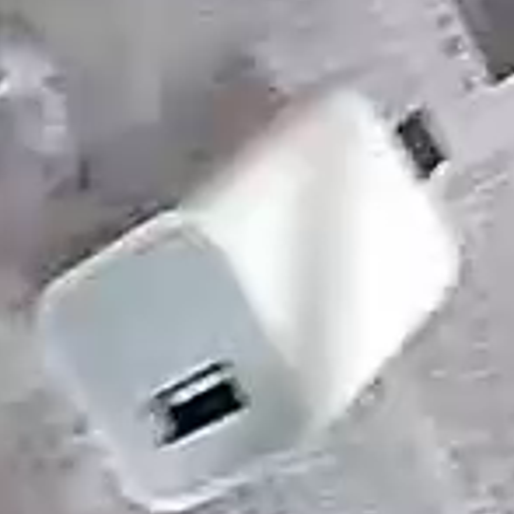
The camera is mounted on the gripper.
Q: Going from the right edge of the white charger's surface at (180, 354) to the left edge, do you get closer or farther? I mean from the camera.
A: farther
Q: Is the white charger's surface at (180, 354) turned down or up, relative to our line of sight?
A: down
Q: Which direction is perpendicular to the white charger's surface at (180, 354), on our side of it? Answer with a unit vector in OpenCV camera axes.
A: x=-0.53, y=0.42, z=-0.73
